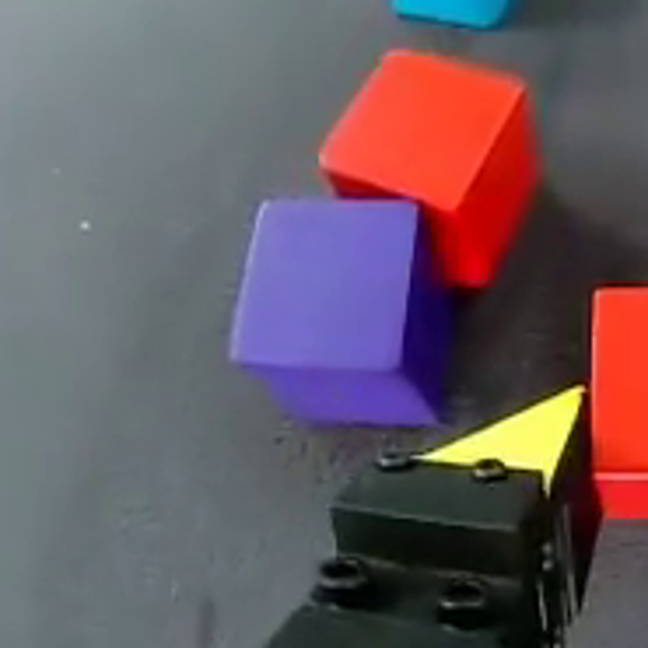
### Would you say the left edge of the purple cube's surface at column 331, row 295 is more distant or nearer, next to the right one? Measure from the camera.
more distant

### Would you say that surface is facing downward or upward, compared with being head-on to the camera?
up

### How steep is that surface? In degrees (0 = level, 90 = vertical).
1°

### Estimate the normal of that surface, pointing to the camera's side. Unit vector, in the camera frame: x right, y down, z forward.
[-0.33, -0.39, -0.86]

